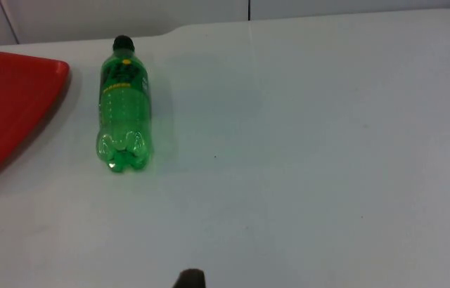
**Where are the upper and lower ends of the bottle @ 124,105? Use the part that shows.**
121,35 and 127,171

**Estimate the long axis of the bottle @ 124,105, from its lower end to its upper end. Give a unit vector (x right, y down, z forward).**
x=-0.15, y=-0.78, z=0.61

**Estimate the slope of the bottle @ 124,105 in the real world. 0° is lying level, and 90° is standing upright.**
8 degrees

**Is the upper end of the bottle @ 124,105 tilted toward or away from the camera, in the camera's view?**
Away

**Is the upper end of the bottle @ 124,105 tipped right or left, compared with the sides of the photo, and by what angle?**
3 degrees left

